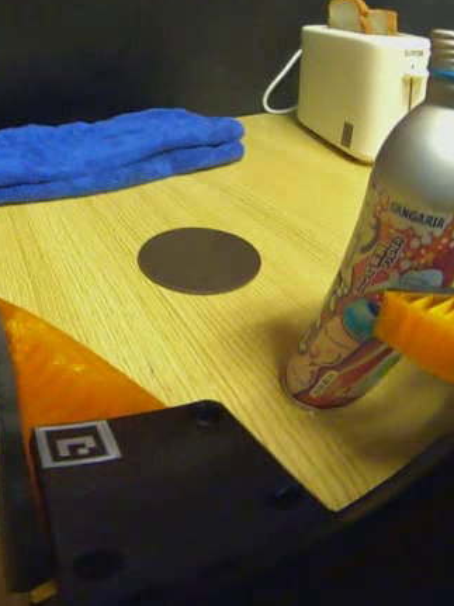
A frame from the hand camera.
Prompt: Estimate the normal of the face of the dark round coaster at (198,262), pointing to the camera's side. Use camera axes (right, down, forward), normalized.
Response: (0.19, -0.74, -0.65)

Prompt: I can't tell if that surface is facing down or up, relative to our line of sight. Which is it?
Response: up

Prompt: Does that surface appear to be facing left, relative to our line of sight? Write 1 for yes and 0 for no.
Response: 0

